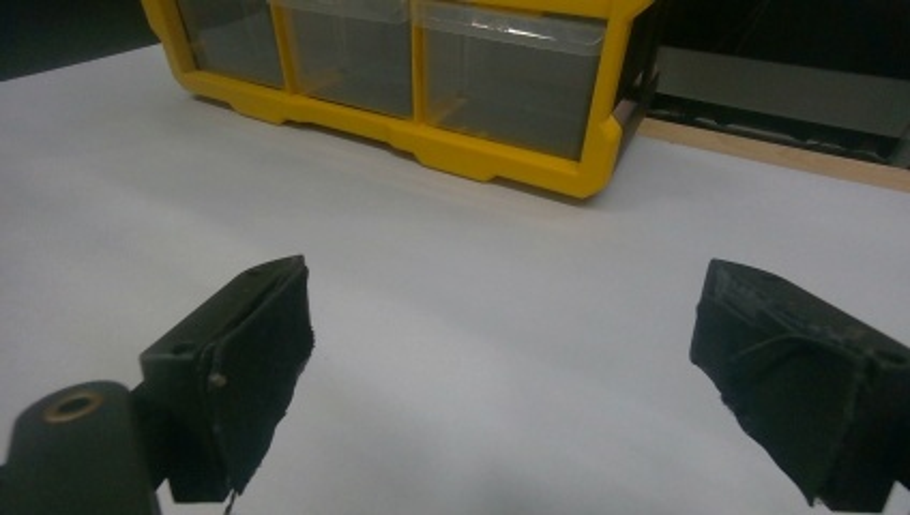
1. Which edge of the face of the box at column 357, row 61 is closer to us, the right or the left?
the right edge
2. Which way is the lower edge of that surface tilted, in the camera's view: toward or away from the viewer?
away from the viewer
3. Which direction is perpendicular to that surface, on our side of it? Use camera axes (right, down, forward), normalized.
(-0.49, 0.56, -0.66)
